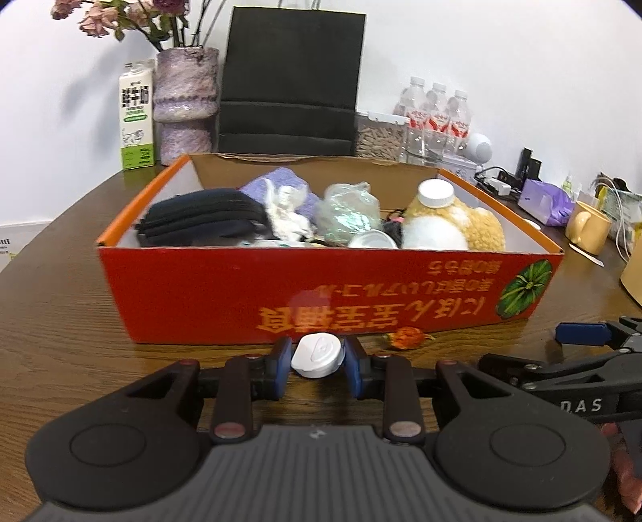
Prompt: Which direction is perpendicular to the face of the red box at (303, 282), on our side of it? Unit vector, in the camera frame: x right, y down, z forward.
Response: x=0.17, y=0.57, z=-0.81

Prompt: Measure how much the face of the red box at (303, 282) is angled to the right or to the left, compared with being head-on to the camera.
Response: right by 9 deg

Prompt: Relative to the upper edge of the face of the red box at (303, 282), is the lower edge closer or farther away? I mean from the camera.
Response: farther away

